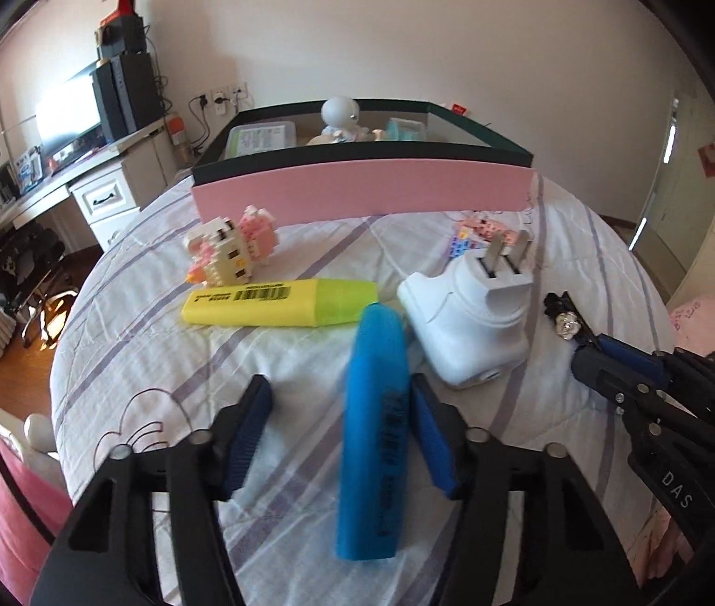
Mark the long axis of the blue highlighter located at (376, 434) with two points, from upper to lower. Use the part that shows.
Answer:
(380, 303) and (366, 561)
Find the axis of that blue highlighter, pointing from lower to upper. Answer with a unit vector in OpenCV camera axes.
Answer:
(0.05, -0.80, 0.59)
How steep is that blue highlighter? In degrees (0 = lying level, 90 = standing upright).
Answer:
6 degrees
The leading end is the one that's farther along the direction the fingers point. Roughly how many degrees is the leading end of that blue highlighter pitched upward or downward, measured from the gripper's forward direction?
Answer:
39 degrees up
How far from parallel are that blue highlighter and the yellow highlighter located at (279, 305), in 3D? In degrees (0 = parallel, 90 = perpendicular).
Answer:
86 degrees
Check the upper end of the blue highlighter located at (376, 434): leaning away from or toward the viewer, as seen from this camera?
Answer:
Away
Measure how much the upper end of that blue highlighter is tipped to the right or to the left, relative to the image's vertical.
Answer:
3 degrees right
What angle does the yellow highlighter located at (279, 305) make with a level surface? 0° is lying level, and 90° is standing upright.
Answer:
3 degrees
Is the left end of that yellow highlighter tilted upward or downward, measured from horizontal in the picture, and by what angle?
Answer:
2 degrees down
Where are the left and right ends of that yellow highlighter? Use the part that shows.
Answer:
(180, 309) and (378, 301)
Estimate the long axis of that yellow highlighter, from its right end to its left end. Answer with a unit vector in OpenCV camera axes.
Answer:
(-1.00, 0.04, 0.01)
